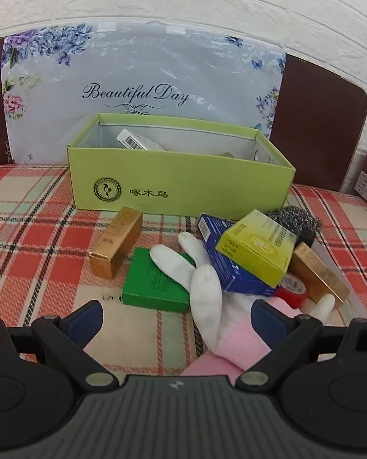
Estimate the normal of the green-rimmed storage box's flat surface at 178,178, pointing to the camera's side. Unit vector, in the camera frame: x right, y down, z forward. [0.05, 0.66, -0.75]
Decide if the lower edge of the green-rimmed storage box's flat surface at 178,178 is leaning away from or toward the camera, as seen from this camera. away
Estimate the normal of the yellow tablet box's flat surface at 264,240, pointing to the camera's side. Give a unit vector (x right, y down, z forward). [0.36, -0.81, -0.45]
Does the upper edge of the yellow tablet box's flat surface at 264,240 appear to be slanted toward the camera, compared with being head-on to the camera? nope
